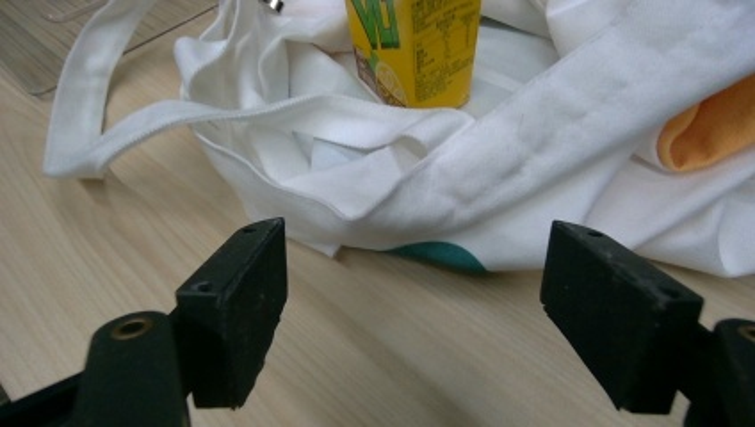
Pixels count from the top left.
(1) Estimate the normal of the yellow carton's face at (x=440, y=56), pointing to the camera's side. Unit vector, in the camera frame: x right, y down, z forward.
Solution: x=0.55, y=0.66, z=-0.52
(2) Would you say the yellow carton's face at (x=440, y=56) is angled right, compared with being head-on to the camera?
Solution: yes
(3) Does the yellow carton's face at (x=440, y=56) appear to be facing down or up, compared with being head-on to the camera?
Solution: down
